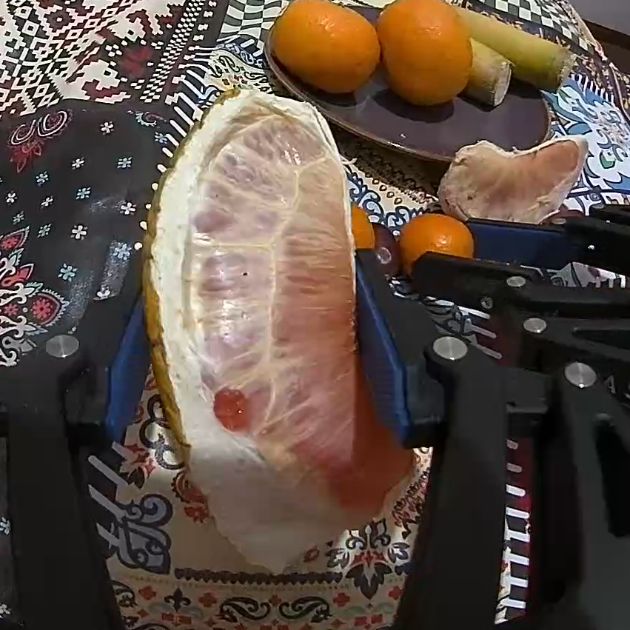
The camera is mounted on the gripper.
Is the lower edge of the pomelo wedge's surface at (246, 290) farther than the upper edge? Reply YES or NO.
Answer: NO
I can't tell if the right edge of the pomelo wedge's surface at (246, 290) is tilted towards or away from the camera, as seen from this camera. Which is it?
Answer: Away.
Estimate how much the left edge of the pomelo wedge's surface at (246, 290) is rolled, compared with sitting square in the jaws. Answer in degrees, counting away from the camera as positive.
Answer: -18
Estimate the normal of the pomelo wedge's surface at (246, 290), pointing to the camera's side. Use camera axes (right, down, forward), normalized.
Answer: (0.44, -0.12, -0.89)
